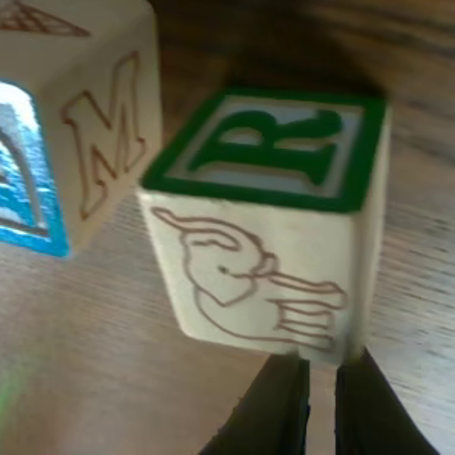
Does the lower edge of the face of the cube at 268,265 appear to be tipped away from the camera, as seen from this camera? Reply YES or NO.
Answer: YES
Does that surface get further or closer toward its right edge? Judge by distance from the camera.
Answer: closer
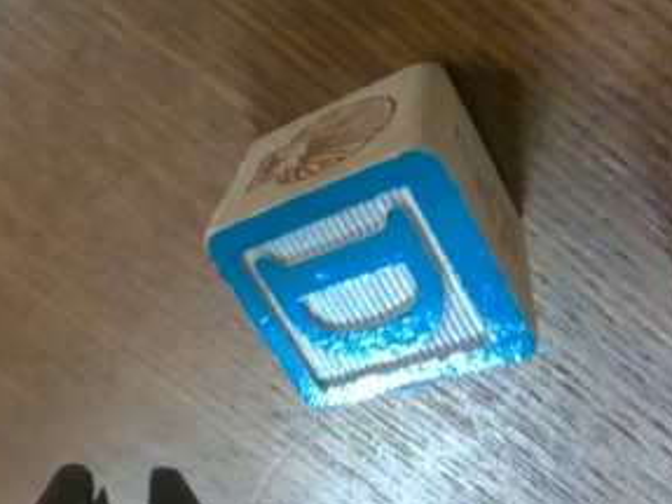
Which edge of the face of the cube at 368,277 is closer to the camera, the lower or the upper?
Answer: upper
